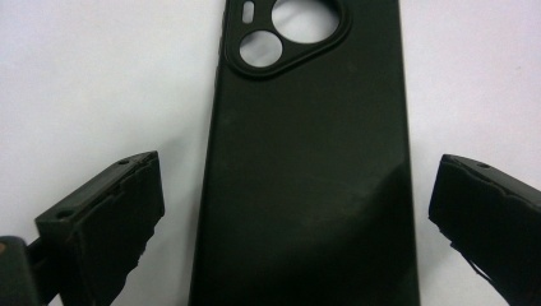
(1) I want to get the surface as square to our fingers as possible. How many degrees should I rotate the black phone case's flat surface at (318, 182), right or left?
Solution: Turn it right by 3 deg
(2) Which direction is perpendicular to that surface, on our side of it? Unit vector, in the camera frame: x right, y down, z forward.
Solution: x=-0.04, y=-0.20, z=-0.98
